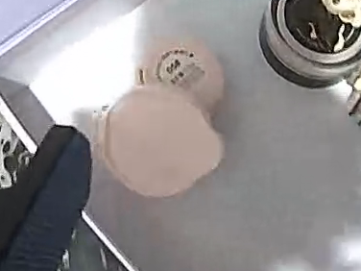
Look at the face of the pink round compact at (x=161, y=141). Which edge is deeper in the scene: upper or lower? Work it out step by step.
Normal (right, down, forward): (-0.08, 0.27, -0.96)
Result: lower
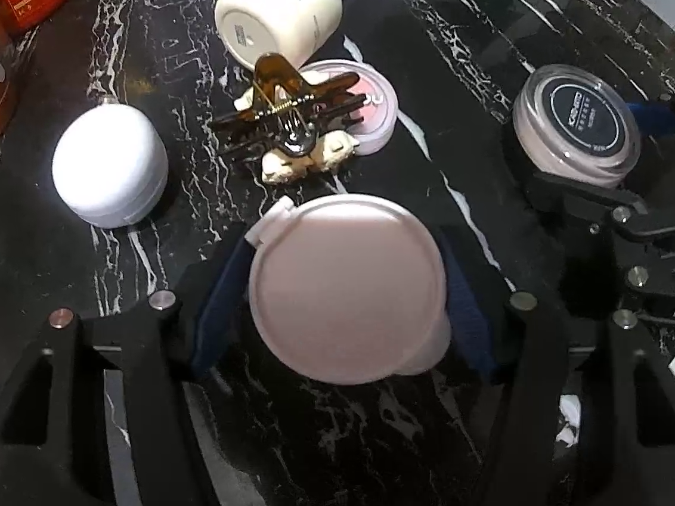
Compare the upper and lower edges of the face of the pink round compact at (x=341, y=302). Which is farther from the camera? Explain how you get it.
Normal (right, down, forward): (-0.13, -0.28, -0.95)
Result: upper
